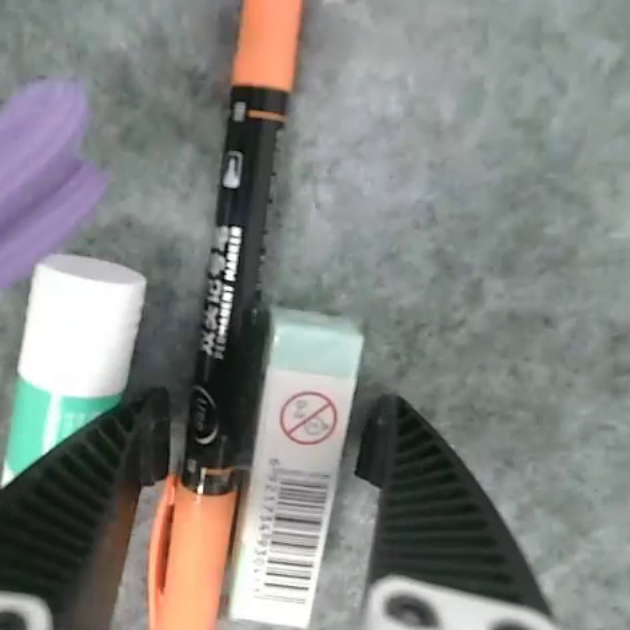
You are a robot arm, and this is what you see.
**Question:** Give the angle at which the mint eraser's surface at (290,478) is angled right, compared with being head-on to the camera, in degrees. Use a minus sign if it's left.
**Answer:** 4

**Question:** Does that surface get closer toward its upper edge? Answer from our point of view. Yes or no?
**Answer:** Yes

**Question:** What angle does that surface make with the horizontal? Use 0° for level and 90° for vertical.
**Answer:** 2 deg

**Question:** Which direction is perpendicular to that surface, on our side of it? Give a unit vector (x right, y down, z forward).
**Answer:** x=0.11, y=0.22, z=-0.97

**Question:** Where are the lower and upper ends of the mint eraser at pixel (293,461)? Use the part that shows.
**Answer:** (266,629) and (317,313)

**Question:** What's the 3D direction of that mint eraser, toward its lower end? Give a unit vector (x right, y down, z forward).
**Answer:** x=-0.16, y=0.97, z=0.20

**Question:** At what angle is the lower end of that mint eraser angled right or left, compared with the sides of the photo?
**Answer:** Left by 9 deg

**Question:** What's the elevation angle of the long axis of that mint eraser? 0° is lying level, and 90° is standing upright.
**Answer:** 1 deg

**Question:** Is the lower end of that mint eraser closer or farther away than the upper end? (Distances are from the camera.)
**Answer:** Farther away

